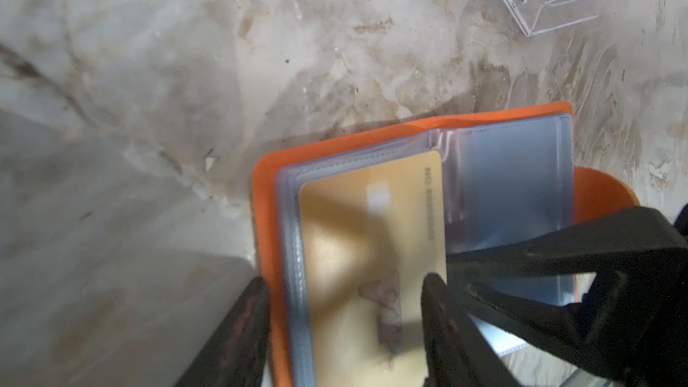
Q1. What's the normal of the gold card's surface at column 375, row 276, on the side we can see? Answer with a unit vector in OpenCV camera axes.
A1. x=0.40, y=0.26, z=-0.88

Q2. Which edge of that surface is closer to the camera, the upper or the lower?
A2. Upper.

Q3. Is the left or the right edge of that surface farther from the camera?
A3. Right.

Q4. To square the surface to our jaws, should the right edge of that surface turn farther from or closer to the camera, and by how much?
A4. Turn it closer to the camera by 23°.

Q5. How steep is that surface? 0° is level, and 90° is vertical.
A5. 10°.

